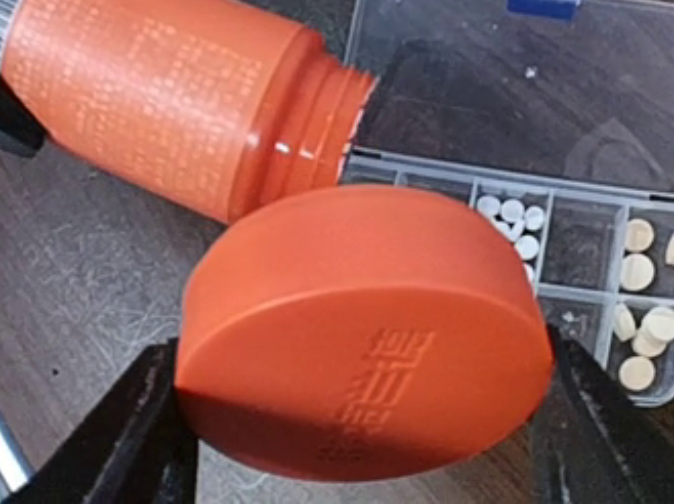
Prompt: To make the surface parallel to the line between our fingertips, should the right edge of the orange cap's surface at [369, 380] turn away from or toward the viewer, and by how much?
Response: turn it toward the viewer by 5 deg

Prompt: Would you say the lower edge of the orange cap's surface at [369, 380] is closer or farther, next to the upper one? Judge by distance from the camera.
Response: farther

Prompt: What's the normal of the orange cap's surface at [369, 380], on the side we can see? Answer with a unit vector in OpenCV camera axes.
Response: [0.06, 0.66, -0.75]

